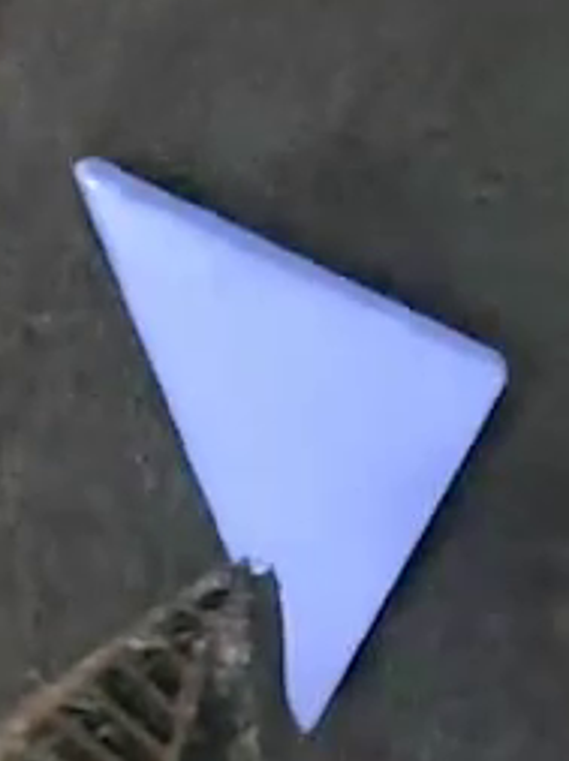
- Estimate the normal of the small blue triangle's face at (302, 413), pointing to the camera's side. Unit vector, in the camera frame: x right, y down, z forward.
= [-0.04, 0.27, -0.96]
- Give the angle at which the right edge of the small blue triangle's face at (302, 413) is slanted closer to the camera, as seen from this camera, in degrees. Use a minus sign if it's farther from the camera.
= 2
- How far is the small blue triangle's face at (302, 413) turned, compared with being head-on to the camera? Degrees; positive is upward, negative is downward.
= -17
